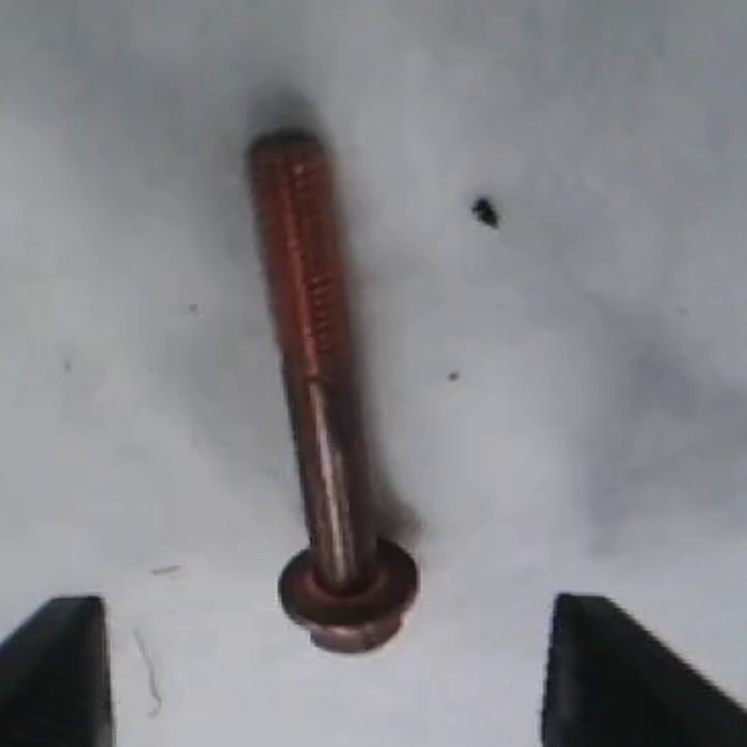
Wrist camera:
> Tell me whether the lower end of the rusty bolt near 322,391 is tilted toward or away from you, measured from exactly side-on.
Away.
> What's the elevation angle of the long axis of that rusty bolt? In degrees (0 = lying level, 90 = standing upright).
4 degrees.
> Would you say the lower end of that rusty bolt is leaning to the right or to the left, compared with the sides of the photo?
Right.
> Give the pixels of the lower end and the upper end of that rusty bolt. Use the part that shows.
361,652 and 282,129
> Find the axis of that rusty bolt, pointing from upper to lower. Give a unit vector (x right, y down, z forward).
[0.10, 0.85, 0.51]
